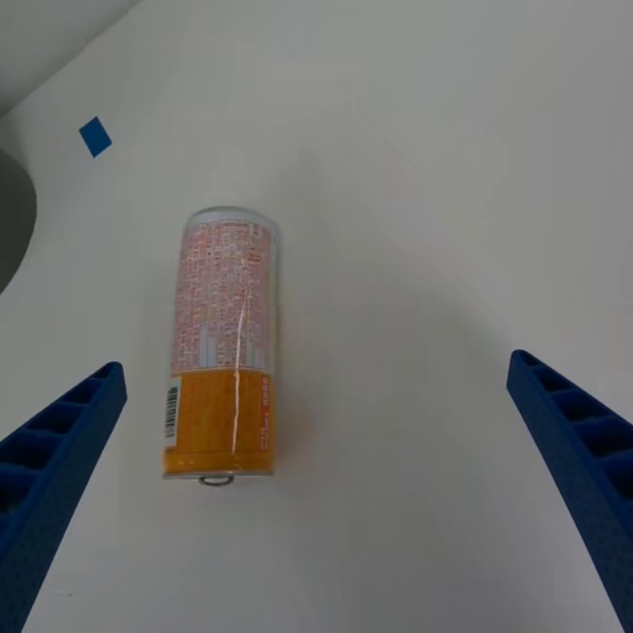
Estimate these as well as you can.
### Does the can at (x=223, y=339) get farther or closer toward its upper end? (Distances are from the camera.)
farther

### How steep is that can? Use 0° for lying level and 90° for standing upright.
1 degree

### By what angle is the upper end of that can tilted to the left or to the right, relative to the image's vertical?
2 degrees right

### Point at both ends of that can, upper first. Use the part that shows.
(x=227, y=208) and (x=219, y=484)

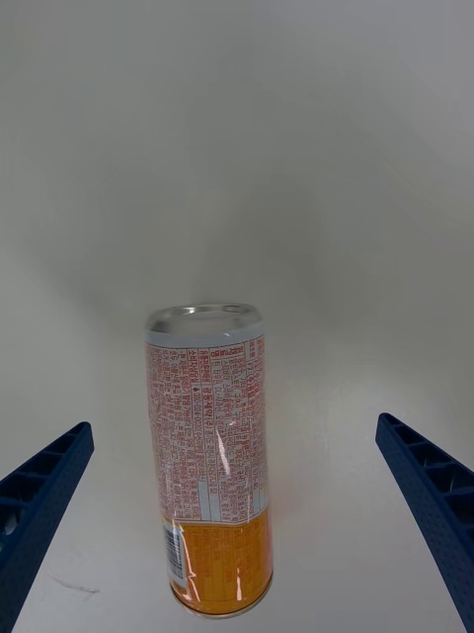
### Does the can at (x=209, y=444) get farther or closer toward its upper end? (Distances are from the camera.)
closer

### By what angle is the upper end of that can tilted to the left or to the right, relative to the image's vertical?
4 degrees left

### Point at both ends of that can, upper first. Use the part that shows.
(x=199, y=304) and (x=222, y=617)

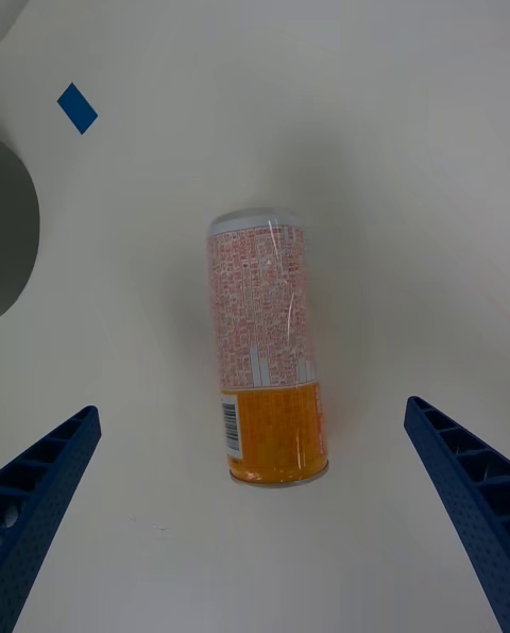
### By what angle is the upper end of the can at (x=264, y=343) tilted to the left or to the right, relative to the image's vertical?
6 degrees left

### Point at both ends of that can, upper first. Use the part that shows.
(x=249, y=210) and (x=279, y=485)

